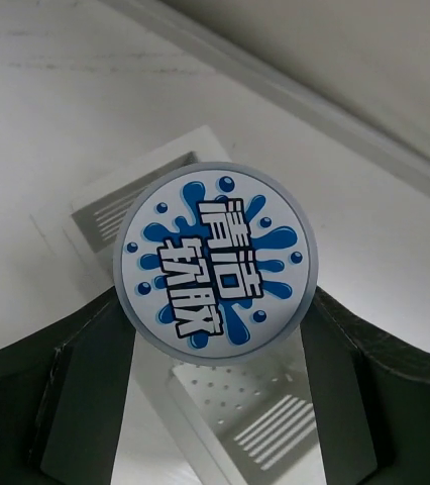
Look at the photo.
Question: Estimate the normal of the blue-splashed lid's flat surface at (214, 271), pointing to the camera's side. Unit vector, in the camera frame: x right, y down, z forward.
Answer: [0.01, -0.06, -1.00]

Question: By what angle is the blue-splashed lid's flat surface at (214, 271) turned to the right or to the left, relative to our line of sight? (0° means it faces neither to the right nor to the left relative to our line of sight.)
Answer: 1 degree to the right

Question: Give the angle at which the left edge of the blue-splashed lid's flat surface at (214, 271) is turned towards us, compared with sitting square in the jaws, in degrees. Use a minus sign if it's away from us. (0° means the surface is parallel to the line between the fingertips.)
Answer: 4

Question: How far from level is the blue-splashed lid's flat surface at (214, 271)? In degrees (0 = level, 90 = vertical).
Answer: 14 degrees

